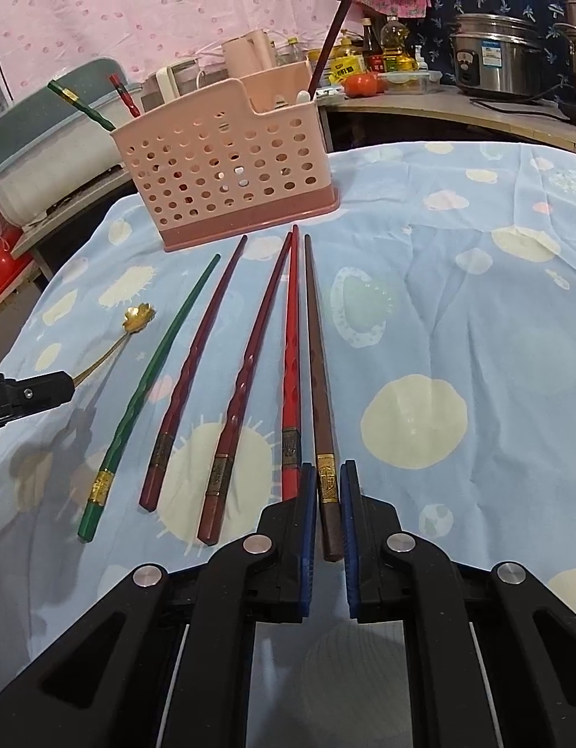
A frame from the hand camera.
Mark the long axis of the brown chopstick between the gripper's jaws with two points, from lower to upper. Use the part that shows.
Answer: column 335, row 561 and column 307, row 234
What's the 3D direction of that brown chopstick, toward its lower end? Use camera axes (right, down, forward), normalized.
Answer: [0.00, 0.68, -0.73]
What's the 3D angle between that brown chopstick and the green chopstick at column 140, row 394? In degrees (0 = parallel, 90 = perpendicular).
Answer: 13°
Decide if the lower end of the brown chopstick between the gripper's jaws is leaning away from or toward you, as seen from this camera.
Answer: toward
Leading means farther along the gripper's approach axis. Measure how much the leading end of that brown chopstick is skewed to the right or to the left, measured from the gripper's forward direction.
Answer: 5° left
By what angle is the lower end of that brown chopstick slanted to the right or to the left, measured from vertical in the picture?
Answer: 5° right
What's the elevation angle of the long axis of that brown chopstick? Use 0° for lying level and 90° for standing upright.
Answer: 7°
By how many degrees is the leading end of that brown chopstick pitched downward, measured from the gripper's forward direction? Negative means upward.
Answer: -31
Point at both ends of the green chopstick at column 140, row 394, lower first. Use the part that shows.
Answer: column 82, row 542 and column 219, row 254
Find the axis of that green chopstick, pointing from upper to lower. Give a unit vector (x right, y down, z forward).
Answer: [-0.18, 0.76, -0.63]
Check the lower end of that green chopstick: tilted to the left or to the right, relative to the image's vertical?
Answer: left
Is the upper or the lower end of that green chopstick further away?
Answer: upper
